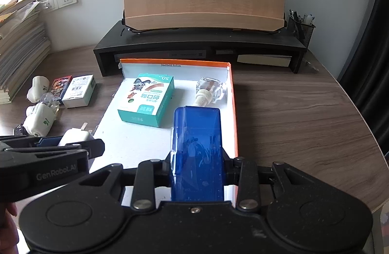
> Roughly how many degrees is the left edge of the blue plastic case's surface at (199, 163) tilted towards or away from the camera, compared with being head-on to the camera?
7 degrees towards
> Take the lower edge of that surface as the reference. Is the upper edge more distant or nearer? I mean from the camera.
more distant
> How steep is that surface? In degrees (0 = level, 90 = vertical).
13 degrees
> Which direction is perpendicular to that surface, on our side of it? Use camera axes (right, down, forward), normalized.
[0.09, -0.44, -0.89]
